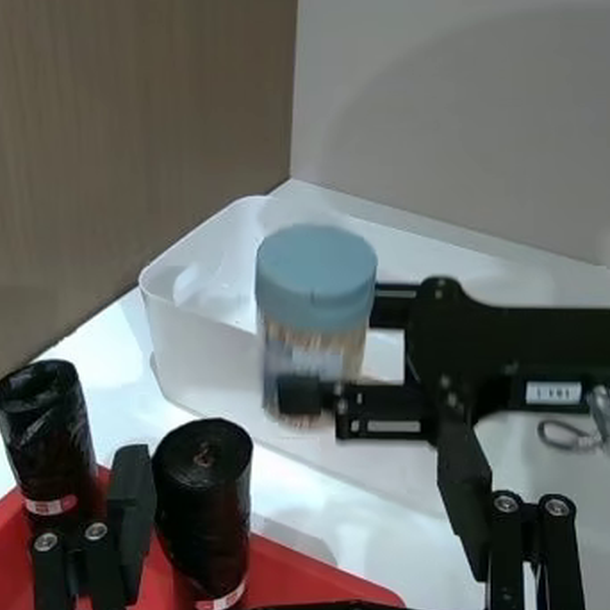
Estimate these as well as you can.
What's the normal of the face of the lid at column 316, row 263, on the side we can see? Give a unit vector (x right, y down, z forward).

[0.07, -0.73, -0.68]

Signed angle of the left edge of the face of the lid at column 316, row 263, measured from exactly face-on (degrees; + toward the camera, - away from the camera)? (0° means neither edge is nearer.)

7

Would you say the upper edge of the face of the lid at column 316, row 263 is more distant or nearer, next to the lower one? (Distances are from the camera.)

more distant

